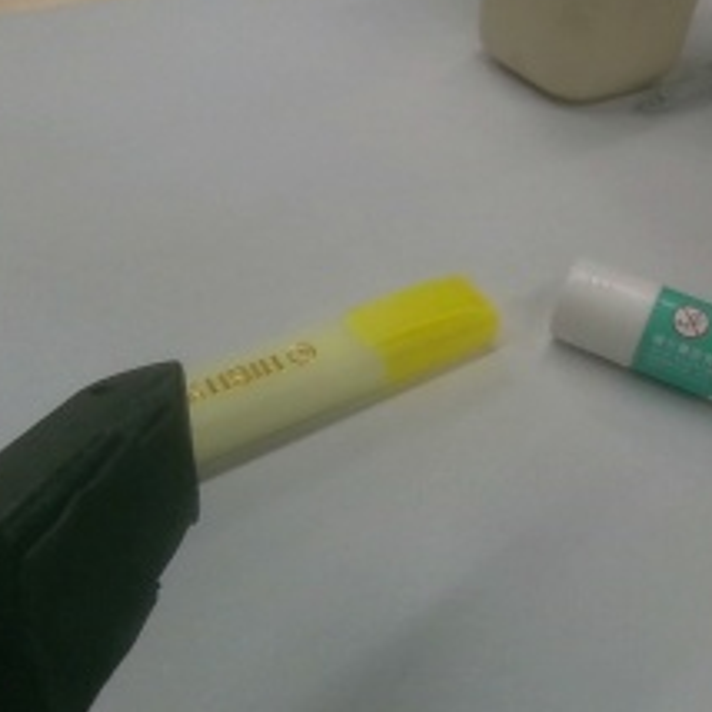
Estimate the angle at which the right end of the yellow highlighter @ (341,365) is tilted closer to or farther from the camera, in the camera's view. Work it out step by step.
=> Ends: right (492,302); left (182,432)
Axis, left to right (right, down, forward): x=0.87, y=-0.37, z=0.32
Result: farther from the camera by 18 deg
